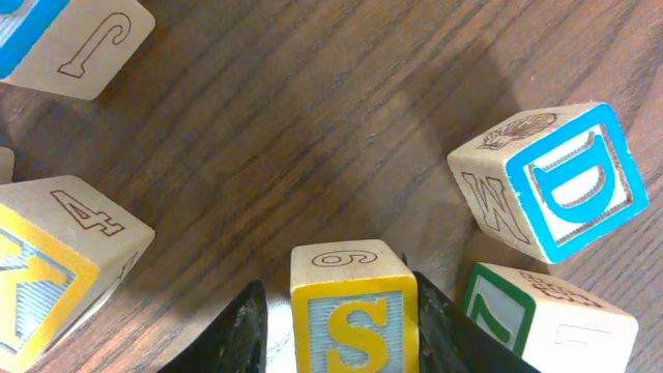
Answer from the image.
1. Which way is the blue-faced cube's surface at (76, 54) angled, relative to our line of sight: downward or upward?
Down
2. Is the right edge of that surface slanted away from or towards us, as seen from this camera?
Away
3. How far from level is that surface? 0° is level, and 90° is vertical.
90 degrees
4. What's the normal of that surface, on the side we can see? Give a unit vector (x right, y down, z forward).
x=0.76, y=0.63, z=0.16
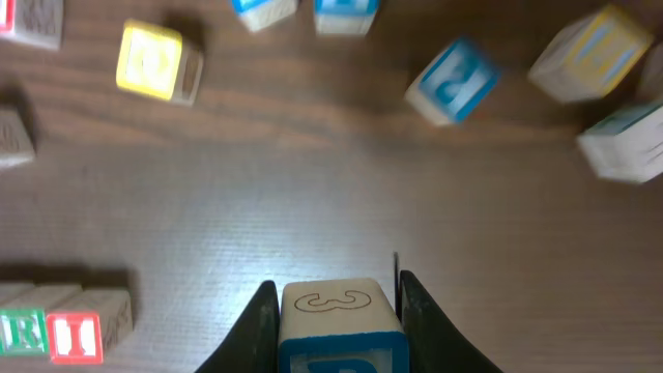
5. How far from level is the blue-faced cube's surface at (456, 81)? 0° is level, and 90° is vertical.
1 degree
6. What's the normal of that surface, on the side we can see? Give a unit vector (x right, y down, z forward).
x=-0.02, y=0.16, z=-0.99
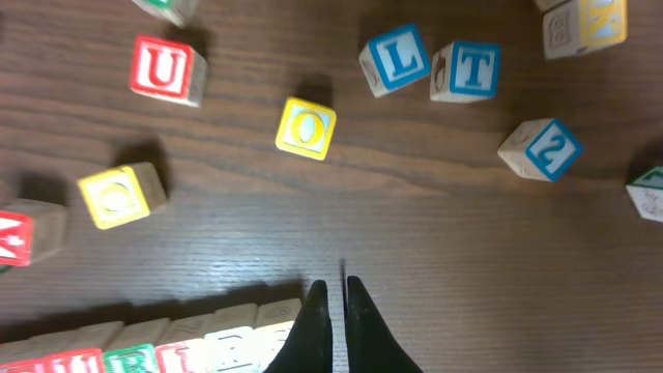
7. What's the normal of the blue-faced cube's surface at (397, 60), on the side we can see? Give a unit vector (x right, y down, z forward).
x=0.11, y=0.13, z=-0.98
